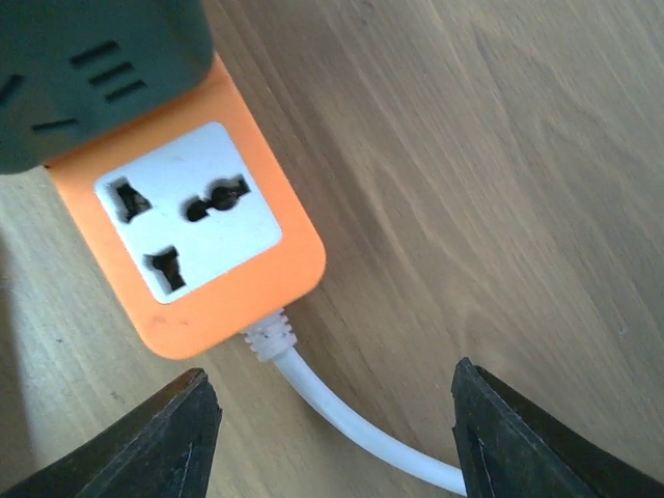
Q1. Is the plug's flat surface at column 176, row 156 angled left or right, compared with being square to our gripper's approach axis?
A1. right

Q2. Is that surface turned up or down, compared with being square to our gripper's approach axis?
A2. up

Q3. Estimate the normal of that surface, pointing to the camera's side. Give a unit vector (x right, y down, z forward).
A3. (0.11, -0.02, -0.99)

